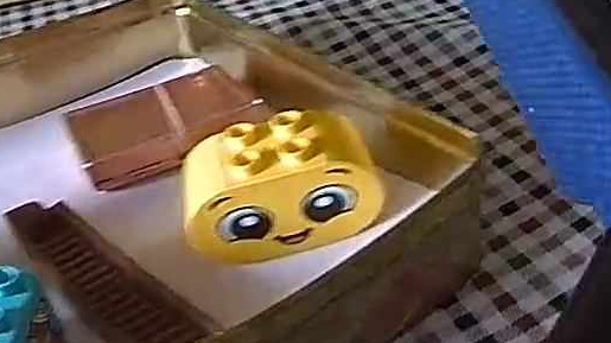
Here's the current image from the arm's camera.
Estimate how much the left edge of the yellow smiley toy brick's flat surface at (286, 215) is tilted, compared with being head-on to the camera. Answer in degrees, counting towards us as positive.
12

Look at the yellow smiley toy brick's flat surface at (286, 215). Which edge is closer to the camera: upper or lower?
the upper edge

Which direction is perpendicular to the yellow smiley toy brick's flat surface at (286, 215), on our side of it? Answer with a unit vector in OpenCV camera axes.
(0.18, 0.62, -0.77)

